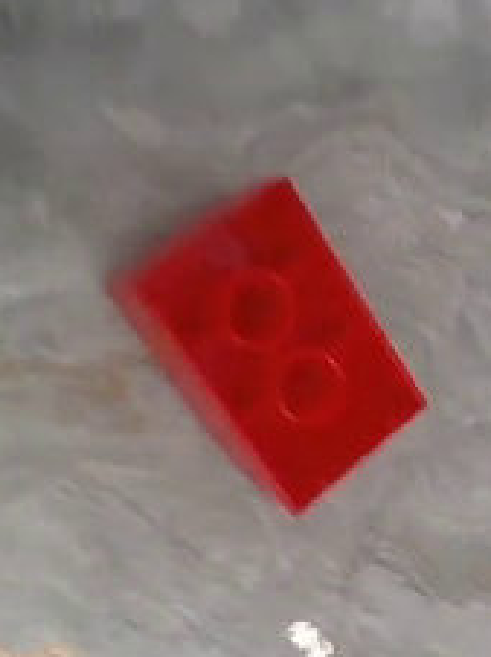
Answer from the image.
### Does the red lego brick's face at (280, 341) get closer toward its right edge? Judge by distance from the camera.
no

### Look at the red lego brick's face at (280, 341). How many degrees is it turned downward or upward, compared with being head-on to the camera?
2 degrees downward

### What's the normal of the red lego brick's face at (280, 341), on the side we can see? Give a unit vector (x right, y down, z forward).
[0.32, 0.02, -0.95]

